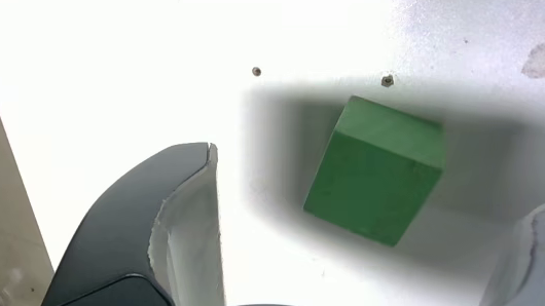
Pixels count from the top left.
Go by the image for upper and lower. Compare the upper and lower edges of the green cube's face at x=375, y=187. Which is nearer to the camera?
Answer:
Upper.
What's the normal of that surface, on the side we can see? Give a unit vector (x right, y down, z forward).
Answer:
(-0.30, 0.43, -0.85)
